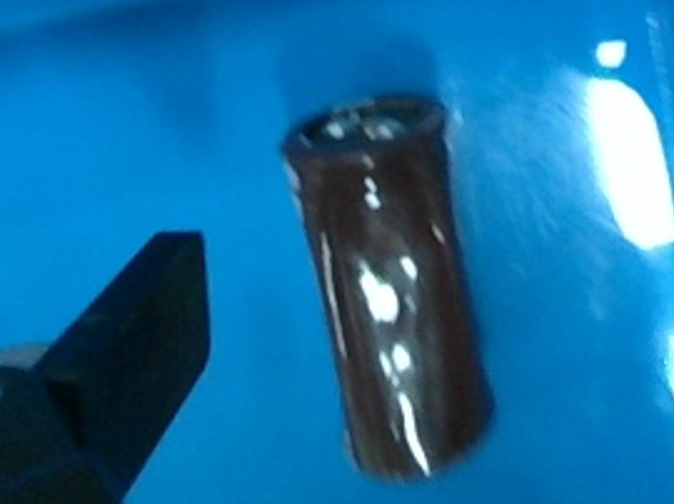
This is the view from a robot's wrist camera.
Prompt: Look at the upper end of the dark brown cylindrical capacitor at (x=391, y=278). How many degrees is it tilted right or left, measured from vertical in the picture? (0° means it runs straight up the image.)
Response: Left by 12 deg.

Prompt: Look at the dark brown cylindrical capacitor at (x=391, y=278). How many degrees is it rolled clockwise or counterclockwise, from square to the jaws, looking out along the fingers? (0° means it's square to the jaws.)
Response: Counterclockwise by 8 deg.

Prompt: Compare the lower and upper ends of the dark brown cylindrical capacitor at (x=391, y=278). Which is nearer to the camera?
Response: The upper end.

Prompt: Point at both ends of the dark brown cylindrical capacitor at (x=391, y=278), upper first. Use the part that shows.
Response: (x=355, y=103) and (x=432, y=473)

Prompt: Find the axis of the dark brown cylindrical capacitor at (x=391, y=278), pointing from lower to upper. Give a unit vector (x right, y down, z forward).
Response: x=-0.22, y=-0.88, z=-0.42

